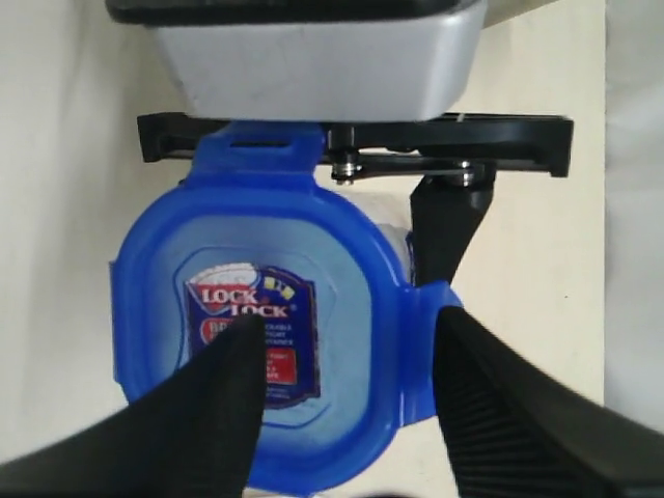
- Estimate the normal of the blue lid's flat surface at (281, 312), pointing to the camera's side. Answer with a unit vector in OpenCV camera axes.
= x=-0.20, y=0.15, z=-0.97
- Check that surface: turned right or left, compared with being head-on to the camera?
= left
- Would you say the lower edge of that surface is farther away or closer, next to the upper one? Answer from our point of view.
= farther away
